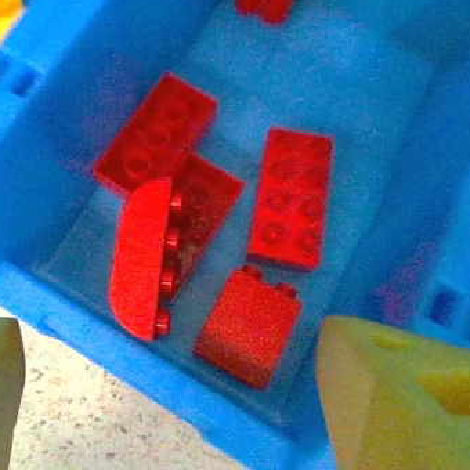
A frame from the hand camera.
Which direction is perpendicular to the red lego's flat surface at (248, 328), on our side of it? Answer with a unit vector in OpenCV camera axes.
[0.05, -0.22, -0.97]
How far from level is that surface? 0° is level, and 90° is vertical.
1 deg
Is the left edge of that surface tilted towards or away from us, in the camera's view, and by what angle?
4 deg towards
